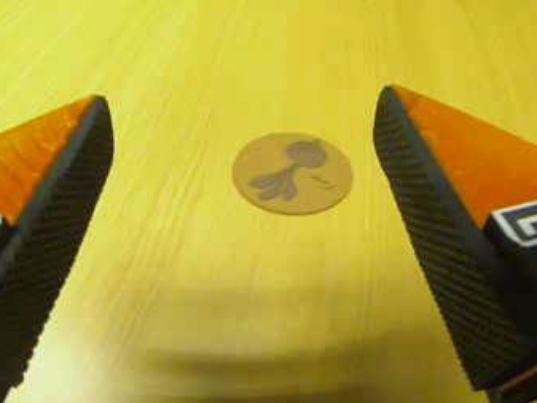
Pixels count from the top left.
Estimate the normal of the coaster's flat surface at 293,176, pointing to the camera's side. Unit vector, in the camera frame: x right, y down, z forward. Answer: (0.13, -0.48, -0.87)
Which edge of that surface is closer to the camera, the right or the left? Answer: The left edge.
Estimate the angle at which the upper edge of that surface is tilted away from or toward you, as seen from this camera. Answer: 33 degrees away from me.
